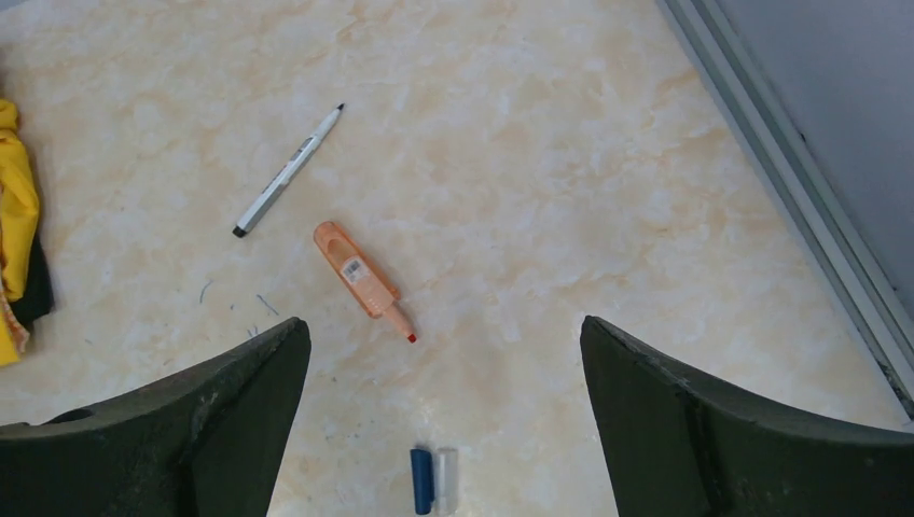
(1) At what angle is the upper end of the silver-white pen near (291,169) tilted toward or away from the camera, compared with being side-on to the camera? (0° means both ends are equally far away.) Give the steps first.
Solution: Ends: upper (344,104); lower (236,235)
Axis, lower to upper (right, down, forward): x=0.61, y=-0.79, z=0.08
Result: Away by 1 deg.
